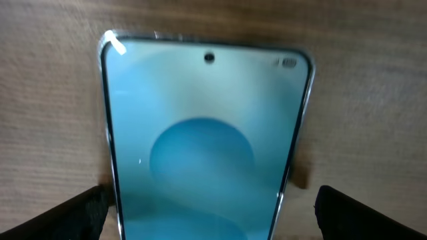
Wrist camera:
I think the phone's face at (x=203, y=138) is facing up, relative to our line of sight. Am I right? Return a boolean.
false
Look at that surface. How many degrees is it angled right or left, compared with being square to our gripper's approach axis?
right by 4 degrees
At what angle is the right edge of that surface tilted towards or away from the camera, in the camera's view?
away by 1 degree
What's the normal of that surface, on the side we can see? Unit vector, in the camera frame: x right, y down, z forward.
(0.06, 0.36, -0.93)
